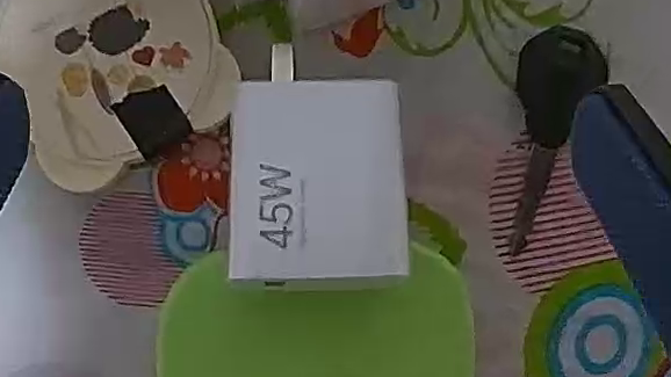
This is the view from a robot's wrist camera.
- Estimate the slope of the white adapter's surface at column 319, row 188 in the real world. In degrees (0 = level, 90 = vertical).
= 11 degrees
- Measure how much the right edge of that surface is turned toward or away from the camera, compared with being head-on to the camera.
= away by 4 degrees
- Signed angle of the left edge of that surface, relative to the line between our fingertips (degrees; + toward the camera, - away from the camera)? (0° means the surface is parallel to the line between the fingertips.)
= 1
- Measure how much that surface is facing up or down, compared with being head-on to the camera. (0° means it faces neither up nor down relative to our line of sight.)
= up by 13 degrees
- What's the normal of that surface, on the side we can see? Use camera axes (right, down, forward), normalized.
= [0.08, -0.23, -0.97]
